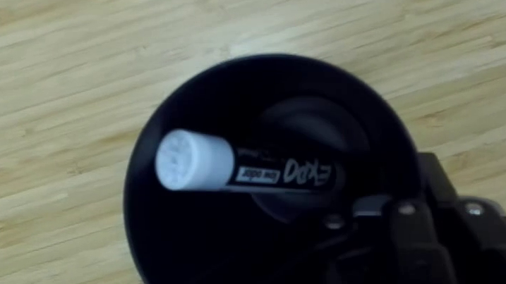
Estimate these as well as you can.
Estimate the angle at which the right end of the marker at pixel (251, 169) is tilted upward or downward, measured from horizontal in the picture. 5 deg down
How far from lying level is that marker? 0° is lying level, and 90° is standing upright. 56 deg
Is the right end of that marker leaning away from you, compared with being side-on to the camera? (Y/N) Y
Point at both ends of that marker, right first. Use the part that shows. (344, 178) and (155, 161)
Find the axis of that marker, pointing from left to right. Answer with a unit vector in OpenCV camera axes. x=0.65, y=0.10, z=0.76
